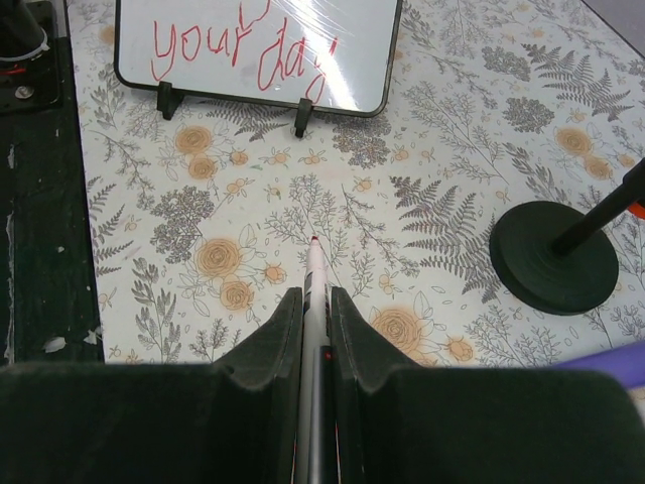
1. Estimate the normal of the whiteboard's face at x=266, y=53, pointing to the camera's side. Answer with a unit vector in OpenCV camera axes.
[-0.07, 0.17, -0.98]
